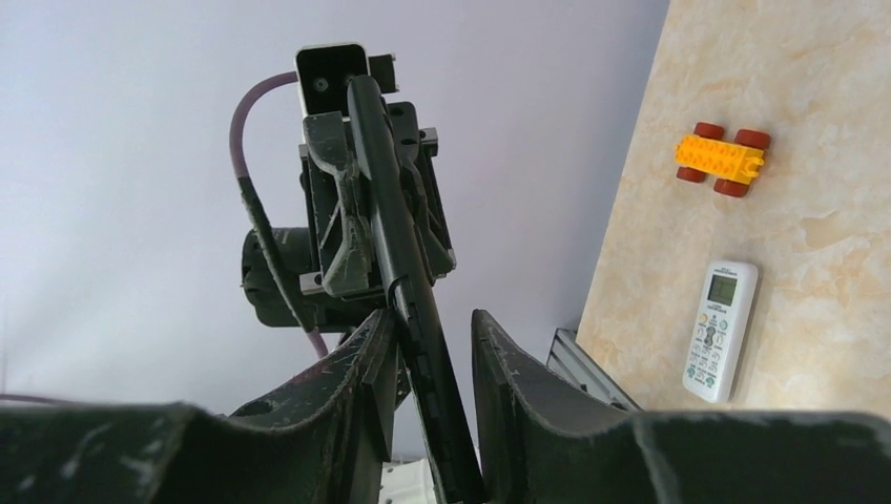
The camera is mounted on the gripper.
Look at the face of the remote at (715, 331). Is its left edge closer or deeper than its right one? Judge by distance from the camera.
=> Deeper.
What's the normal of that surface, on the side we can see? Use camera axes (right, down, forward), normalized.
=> (-0.96, -0.17, -0.21)
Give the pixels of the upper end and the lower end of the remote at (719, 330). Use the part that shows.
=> (737, 261) and (701, 399)
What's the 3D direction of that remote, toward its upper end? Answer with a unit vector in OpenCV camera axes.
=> (0.19, -0.98, -0.09)
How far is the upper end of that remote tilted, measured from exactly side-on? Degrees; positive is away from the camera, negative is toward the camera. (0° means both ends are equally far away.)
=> -7
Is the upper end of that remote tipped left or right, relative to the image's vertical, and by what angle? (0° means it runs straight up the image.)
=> 15 degrees right.
